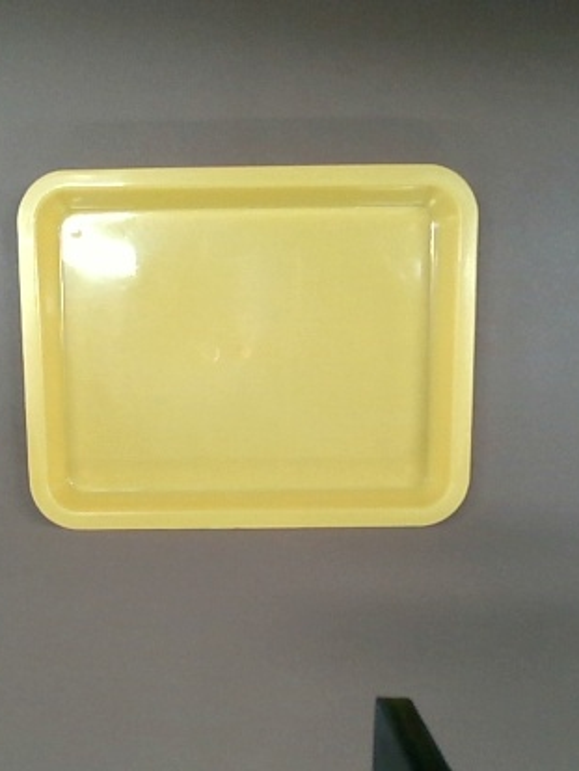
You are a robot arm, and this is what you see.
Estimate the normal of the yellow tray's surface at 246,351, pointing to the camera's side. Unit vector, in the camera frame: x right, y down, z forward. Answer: [0.08, 0.05, -1.00]
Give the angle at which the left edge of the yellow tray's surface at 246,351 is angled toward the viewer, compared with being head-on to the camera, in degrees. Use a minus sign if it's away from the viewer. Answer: 1
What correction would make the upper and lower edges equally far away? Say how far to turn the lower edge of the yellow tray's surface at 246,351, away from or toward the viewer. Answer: 0 degrees
